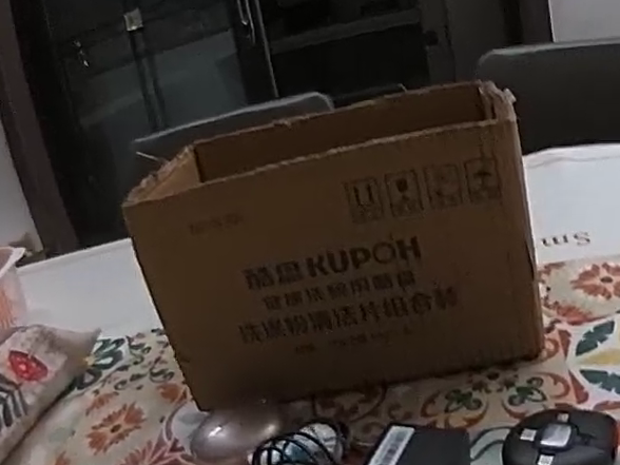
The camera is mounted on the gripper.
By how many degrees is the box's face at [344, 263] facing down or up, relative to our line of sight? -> down by 25°
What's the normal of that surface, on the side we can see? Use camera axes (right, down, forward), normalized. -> [-0.13, 0.38, -0.91]
